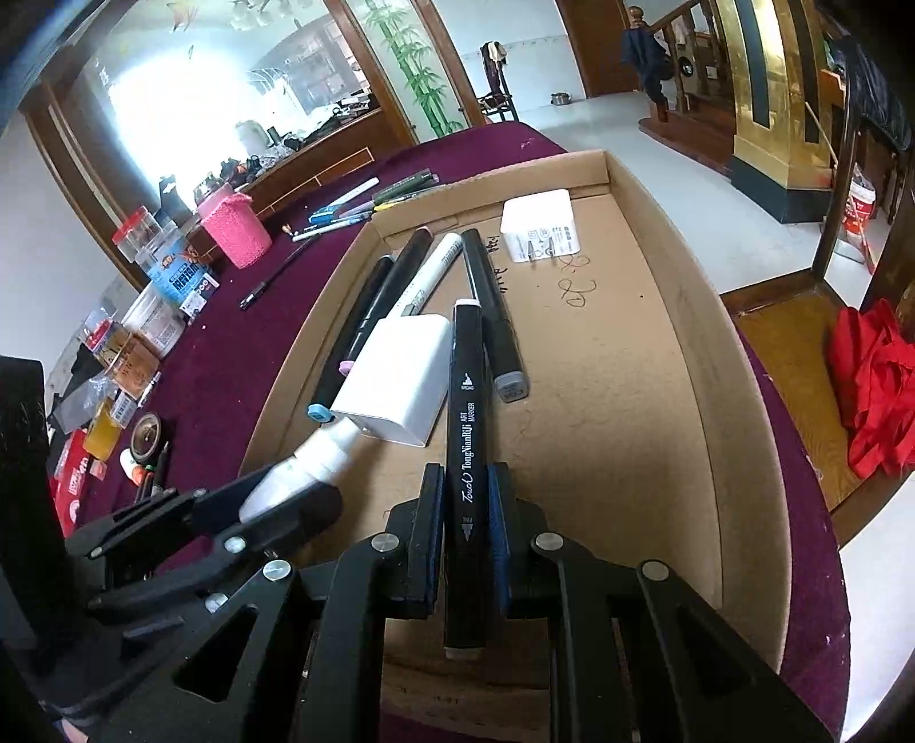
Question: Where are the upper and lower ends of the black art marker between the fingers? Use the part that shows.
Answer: (467, 299) and (465, 659)

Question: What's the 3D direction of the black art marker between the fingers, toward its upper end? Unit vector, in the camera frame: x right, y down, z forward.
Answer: [0.02, -0.79, 0.61]

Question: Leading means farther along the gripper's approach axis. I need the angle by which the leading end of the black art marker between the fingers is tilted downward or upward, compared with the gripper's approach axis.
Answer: up by 40°

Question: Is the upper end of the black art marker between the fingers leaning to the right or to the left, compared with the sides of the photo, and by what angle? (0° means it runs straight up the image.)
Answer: 0°

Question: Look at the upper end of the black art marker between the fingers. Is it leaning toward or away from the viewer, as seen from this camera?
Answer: away

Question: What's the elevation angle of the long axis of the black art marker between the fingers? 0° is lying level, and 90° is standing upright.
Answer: 1°

